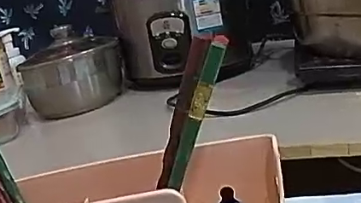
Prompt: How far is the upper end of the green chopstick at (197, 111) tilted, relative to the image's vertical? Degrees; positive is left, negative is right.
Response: -18

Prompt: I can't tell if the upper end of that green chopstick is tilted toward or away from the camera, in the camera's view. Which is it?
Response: toward

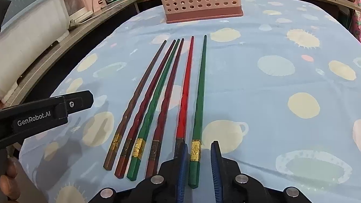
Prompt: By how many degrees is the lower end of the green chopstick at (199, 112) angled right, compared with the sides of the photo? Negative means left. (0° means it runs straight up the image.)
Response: -5

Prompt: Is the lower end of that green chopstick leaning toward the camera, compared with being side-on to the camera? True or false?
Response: true

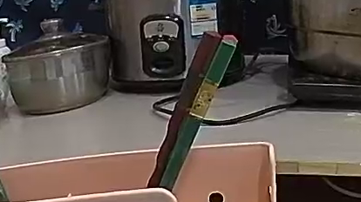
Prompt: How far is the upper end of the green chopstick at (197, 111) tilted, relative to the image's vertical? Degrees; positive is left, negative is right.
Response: -24

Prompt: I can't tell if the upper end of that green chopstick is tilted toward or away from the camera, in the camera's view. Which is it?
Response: toward

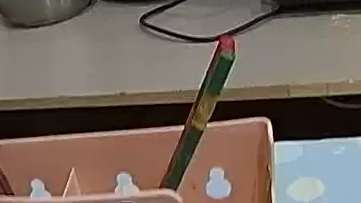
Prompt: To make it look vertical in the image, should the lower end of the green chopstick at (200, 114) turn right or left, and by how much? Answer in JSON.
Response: {"turn": "right", "degrees": 23}

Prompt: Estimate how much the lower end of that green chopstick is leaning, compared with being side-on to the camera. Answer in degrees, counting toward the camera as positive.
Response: -30

